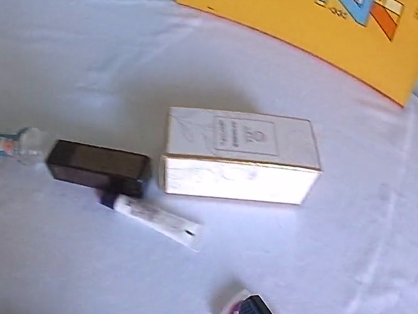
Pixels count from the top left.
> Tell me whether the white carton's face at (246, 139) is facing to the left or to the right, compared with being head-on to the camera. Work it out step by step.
Normal (right, down, forward): (0.11, -0.59, -0.80)
Result: right
